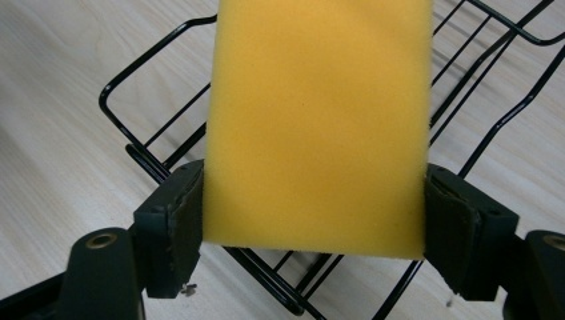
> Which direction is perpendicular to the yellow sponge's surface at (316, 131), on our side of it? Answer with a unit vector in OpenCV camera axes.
[-0.05, -0.04, -1.00]
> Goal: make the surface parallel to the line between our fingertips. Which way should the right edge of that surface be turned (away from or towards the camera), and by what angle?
Turn it away from the camera by 3°.
